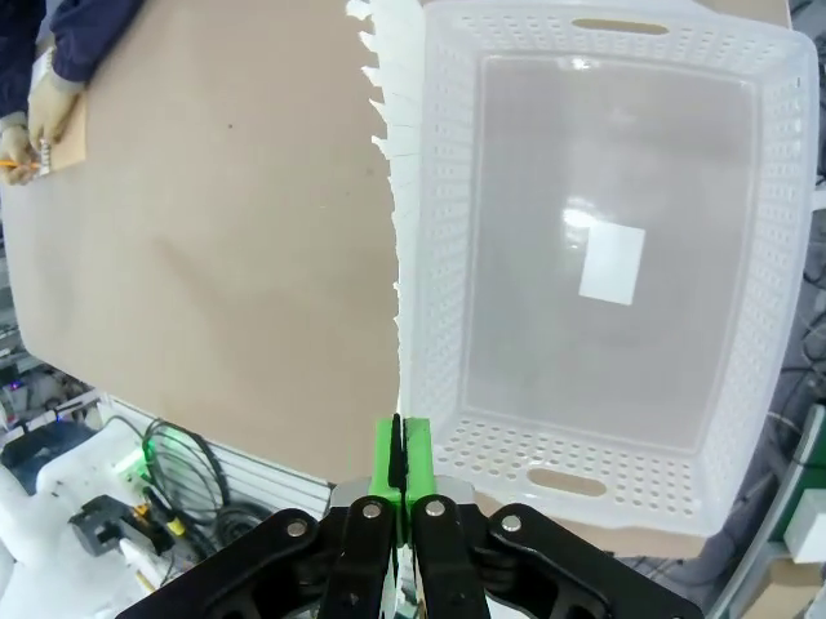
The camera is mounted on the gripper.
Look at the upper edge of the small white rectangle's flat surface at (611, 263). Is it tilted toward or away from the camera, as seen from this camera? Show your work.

Normal (right, down, forward): [-0.40, 0.26, -0.88]
Result: Toward.

